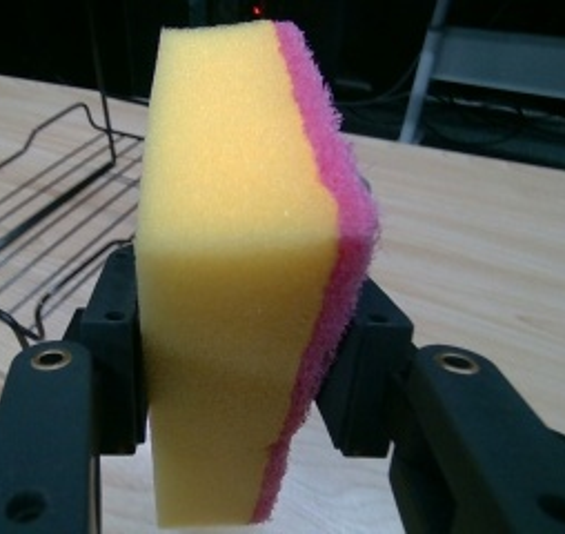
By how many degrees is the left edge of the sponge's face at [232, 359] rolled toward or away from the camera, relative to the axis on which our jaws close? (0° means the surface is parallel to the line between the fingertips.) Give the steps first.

Normal (right, down, forward): x=0.13, y=0.62, z=-0.77
Line between the fingertips: x=0.98, y=0.01, z=0.20
Result: away by 2°

